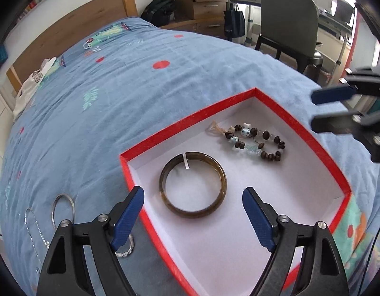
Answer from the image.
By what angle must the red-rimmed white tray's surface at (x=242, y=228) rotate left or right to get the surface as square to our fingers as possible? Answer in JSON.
{"turn": "right", "degrees": 6}
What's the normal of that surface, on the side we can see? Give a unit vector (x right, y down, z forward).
(-0.09, -0.48, -0.87)
